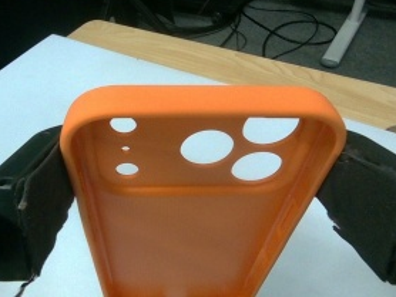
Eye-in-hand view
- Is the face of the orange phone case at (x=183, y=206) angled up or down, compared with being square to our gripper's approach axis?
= down
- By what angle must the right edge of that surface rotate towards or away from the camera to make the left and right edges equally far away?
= turn it towards the camera by 4°
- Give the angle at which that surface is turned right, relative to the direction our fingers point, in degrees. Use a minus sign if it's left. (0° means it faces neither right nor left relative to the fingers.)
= 0
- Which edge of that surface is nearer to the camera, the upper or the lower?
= upper
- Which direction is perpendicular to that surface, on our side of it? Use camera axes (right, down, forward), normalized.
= x=0.09, y=0.65, z=-0.76
